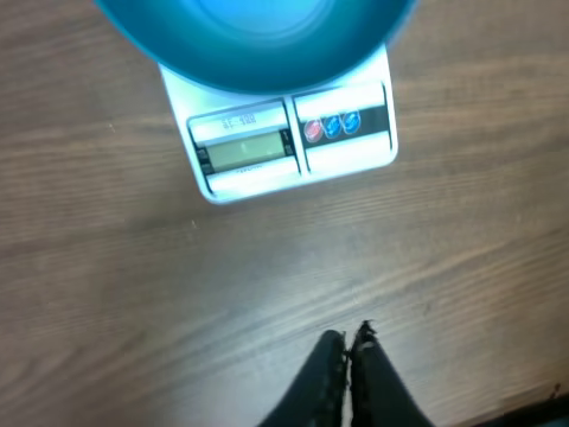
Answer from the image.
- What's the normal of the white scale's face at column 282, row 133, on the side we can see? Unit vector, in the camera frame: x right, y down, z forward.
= (0.08, 0.36, -0.93)
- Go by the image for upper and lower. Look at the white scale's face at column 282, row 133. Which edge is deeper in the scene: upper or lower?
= Lower.
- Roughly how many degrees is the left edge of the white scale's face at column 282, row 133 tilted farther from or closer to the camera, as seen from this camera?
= Closer by 4°.
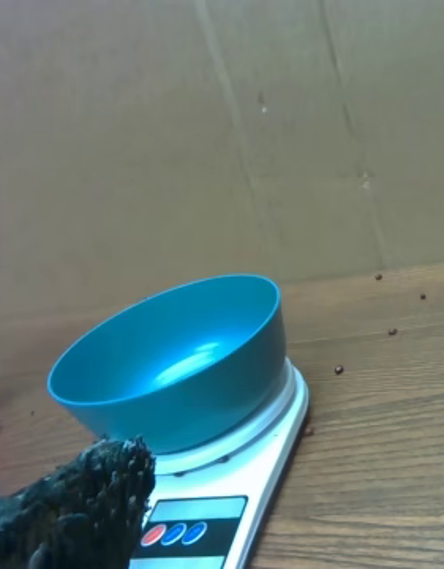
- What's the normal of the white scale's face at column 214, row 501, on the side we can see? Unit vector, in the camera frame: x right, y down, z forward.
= (-0.36, -0.83, -0.42)
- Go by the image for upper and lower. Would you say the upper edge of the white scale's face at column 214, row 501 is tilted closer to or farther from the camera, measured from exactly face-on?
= Farther.
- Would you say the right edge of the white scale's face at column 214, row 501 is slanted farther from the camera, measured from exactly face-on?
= No.
